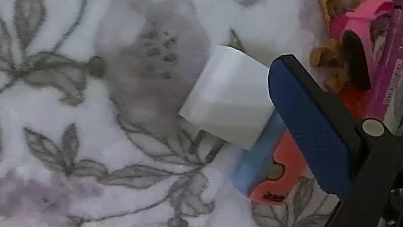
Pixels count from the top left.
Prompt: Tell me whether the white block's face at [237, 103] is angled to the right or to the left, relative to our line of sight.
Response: right

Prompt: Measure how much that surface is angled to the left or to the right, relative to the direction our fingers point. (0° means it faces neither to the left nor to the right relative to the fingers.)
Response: right by 5°

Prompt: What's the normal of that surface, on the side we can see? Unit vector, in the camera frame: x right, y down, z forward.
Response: [0.31, 0.26, -0.91]

